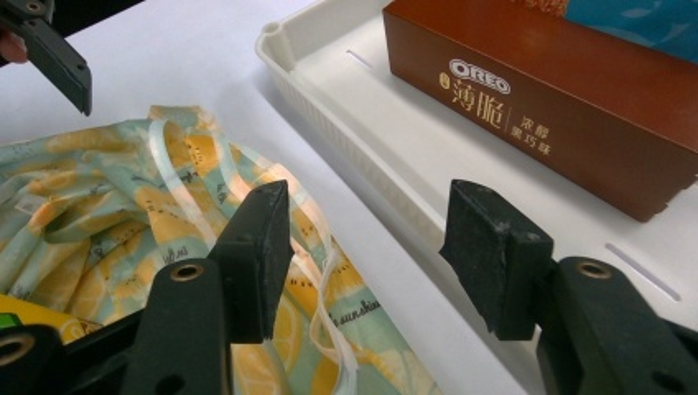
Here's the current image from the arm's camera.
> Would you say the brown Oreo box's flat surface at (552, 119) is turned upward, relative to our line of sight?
No
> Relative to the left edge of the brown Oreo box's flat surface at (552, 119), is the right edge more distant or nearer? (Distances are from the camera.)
Nearer
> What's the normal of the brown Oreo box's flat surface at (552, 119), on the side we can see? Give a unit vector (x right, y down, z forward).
(-0.75, 0.63, -0.21)
